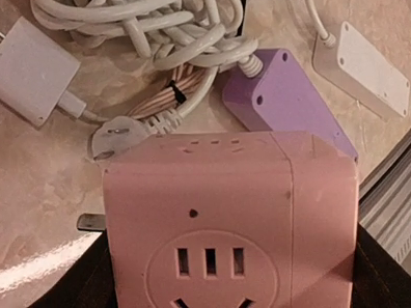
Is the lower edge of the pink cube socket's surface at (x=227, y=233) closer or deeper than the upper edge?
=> Deeper.
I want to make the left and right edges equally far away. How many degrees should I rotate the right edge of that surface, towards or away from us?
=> Turn it 1 degree away from us.
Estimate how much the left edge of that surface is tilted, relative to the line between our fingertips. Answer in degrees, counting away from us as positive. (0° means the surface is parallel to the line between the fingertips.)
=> 0
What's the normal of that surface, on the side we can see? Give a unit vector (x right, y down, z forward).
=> (-0.07, 0.17, -0.98)
